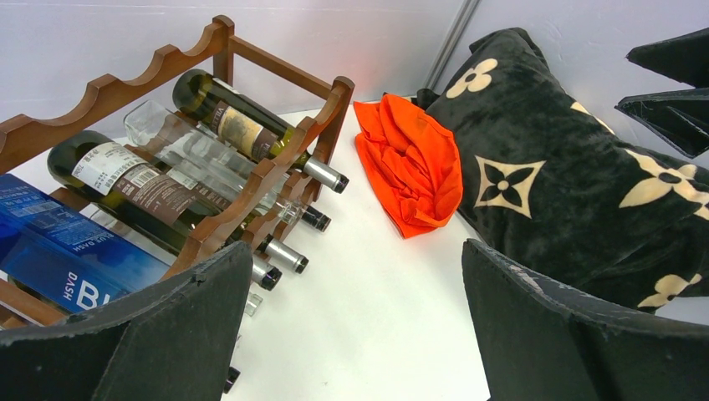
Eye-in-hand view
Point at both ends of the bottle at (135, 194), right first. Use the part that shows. (200, 236) and (58, 143)
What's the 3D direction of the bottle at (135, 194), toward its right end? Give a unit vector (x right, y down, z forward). [0.83, 0.56, 0.03]
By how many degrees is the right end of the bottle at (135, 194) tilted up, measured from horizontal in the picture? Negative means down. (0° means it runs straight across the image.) -33
